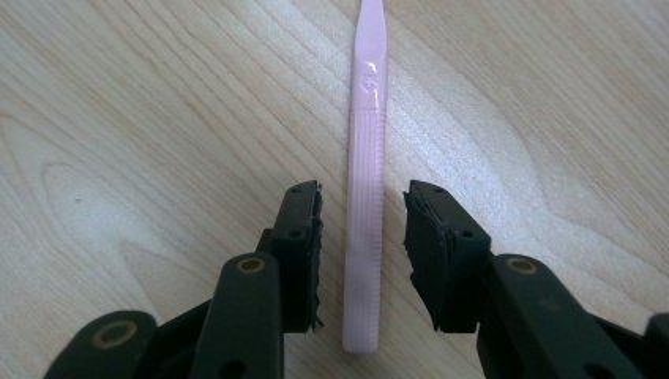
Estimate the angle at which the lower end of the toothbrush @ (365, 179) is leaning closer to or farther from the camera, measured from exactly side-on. 0 deg
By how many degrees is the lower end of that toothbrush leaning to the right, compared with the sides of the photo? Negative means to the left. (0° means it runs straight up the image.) -2
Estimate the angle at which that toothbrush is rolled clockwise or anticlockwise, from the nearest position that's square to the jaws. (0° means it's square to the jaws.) 2 deg clockwise
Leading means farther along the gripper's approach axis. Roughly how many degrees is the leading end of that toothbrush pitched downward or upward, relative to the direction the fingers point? 74 deg upward
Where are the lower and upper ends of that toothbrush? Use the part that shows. (359, 353) and (371, 0)
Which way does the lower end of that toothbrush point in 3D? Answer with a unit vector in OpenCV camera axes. x=-0.03, y=1.00, z=0.03
